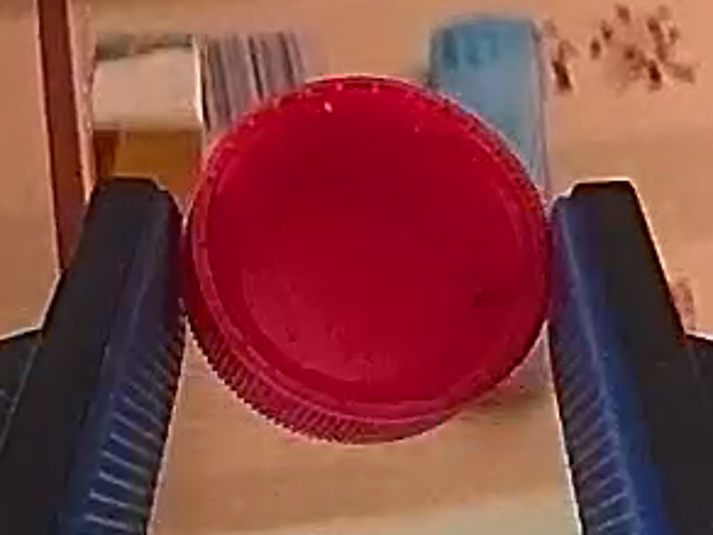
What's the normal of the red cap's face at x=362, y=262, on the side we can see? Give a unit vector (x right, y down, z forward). x=0.12, y=-0.19, z=-0.97
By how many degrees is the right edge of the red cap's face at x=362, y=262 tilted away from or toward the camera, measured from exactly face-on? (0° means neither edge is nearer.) Away by 7 deg.
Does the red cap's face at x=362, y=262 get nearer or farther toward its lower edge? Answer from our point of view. Nearer.
